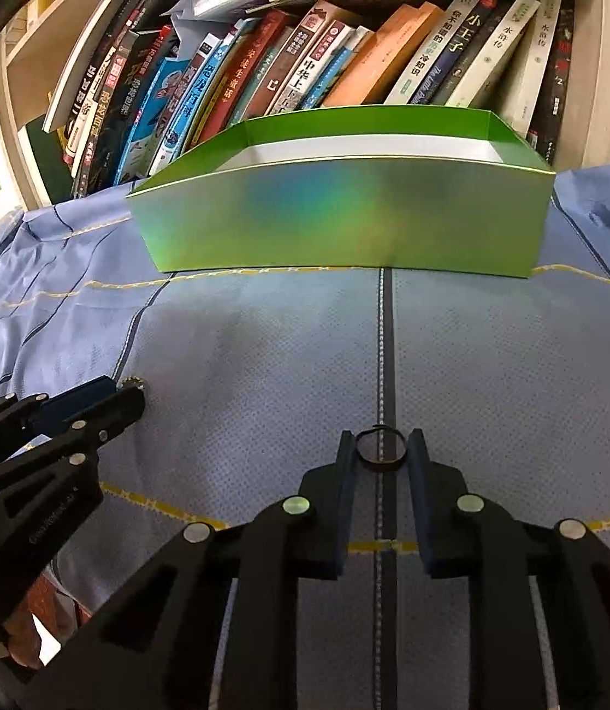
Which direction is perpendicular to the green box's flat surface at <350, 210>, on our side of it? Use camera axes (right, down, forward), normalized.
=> [-0.24, 0.78, -0.57]
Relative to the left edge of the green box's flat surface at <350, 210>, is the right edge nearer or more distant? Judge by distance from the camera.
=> nearer
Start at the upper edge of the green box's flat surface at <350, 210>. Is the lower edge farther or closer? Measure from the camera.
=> farther
